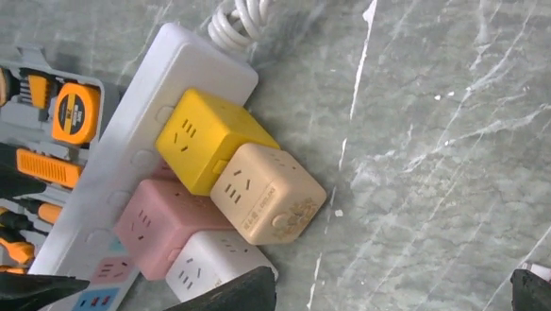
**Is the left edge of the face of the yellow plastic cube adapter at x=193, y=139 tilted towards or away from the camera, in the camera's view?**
Away

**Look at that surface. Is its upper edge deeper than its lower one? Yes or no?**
Yes

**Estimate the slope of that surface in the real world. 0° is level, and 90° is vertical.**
5 degrees

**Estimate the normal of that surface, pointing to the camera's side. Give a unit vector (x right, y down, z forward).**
x=-0.64, y=-0.16, z=-0.75

